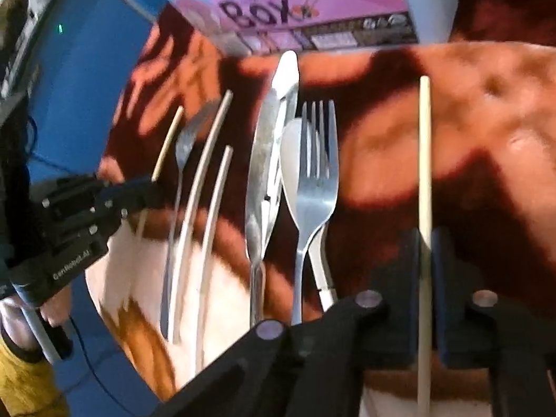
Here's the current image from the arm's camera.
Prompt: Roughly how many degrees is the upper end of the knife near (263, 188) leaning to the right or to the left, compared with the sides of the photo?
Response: right by 7 deg

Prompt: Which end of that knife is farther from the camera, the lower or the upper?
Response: upper

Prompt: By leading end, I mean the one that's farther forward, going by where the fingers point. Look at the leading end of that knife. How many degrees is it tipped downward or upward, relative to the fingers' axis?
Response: up by 59 deg

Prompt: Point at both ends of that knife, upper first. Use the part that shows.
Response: (290, 50) and (256, 327)

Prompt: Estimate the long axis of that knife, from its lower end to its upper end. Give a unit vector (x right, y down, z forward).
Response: (0.12, -0.99, 0.07)

